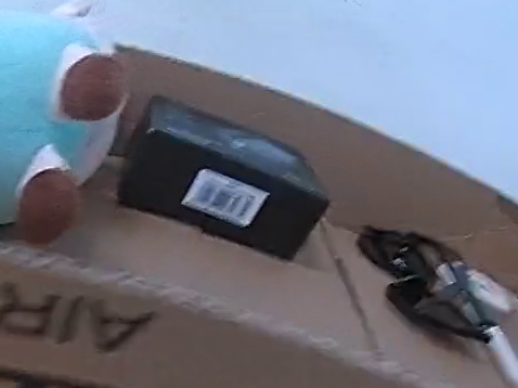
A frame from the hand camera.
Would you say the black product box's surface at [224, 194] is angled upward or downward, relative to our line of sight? downward
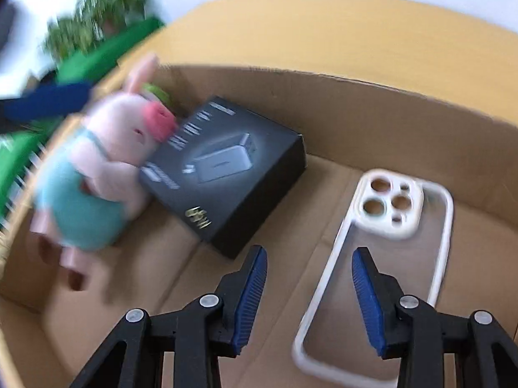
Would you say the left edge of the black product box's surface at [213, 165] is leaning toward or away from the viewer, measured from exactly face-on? away from the viewer
